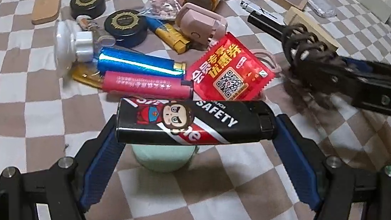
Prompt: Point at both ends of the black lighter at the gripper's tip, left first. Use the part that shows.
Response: x=116, y=119 and x=274, y=121

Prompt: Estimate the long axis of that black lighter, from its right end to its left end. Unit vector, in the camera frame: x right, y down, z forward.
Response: (-0.99, -0.02, -0.15)

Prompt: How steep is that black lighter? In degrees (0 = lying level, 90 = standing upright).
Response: 0 deg.

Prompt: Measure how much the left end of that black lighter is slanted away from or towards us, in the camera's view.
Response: 10 deg towards.

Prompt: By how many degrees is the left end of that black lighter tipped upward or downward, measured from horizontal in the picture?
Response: 1 deg up.

